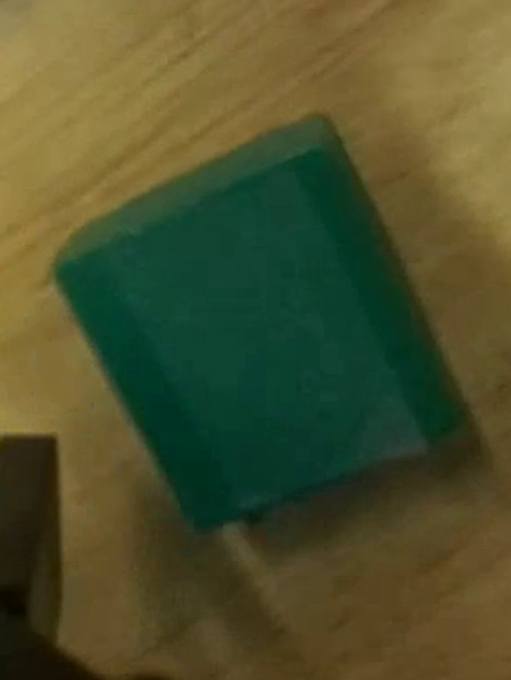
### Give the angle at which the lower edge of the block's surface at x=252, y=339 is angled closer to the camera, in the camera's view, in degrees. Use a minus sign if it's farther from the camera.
-14

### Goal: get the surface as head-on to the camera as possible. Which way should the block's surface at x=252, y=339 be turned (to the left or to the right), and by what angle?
Turn it to the right by 6°.

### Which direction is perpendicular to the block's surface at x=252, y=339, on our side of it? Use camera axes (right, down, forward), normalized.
x=-0.10, y=0.24, z=-0.97

